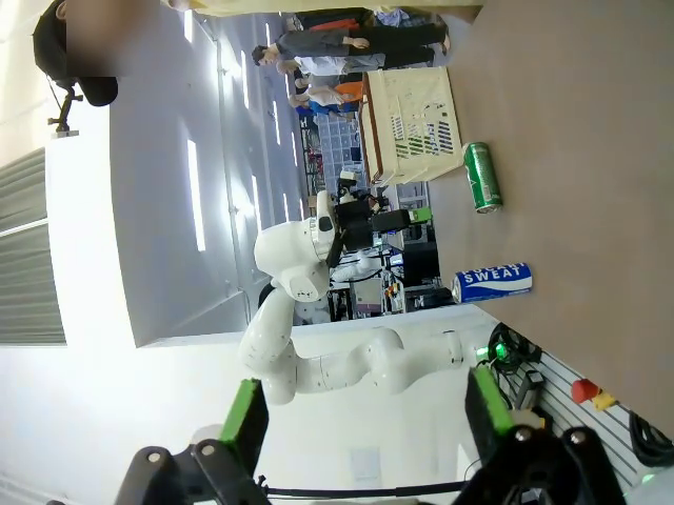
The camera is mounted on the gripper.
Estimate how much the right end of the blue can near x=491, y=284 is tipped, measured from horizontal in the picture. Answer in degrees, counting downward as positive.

-10

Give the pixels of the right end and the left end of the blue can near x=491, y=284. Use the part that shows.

x=532, y=277 and x=451, y=290

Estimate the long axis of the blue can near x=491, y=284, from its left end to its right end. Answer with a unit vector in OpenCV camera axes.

[0.98, -0.15, -0.12]

